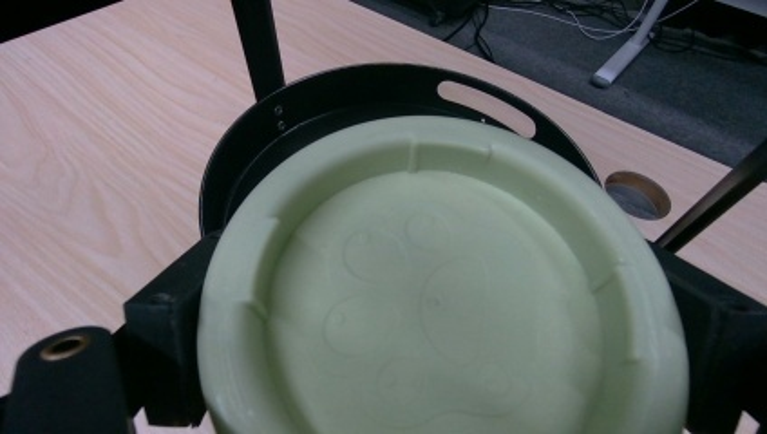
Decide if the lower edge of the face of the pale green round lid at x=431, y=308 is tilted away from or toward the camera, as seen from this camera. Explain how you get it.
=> Normal (right, down, forward): [0.02, -0.41, -0.91]
Result: Toward.
